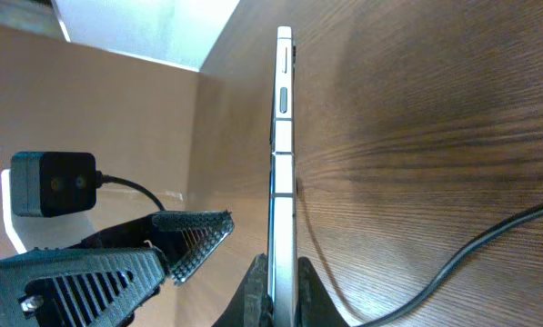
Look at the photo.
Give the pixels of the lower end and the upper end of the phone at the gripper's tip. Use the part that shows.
[280, 326] and [285, 26]

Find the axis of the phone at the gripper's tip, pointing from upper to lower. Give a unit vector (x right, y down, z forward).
x=-0.03, y=0.82, z=-0.57

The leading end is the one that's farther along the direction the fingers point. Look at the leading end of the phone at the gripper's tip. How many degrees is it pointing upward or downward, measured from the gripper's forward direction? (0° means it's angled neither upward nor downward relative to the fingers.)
upward by 30°

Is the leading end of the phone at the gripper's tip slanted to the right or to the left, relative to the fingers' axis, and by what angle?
0°

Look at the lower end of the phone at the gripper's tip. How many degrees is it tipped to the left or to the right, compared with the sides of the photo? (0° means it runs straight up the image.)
to the left by 1°

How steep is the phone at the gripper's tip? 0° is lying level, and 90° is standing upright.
10°

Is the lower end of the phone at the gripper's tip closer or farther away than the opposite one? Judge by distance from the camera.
closer

